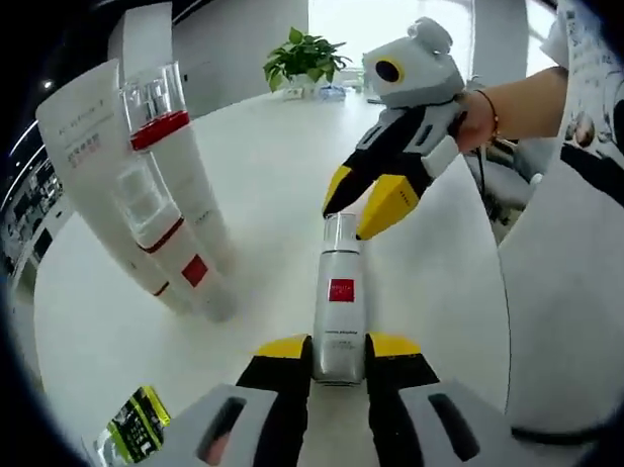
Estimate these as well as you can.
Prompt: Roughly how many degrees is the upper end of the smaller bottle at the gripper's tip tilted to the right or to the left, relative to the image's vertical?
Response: 1 degree to the left

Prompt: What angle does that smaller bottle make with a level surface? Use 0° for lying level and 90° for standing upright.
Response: 2 degrees

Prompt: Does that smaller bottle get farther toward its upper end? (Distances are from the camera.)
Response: yes

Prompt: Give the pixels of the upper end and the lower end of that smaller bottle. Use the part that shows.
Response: (338, 213) and (340, 384)

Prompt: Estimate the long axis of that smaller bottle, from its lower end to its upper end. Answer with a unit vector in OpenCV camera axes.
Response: (0.07, -0.72, 0.69)

